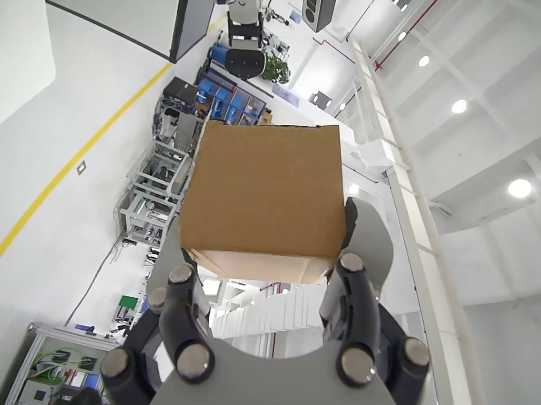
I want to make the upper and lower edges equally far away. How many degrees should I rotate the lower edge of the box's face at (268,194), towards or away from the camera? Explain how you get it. Normal (right, down, forward): (-0.06, -0.52, -0.85)
Result: Turn it 34 deg away from the camera.
